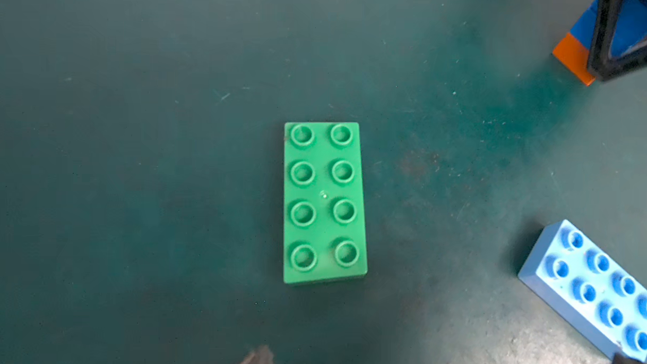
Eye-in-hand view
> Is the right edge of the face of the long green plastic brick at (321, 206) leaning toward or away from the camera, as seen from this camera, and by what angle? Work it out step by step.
Normal (right, down, forward): x=-0.07, y=-0.32, z=-0.94
Result: 4° toward the camera
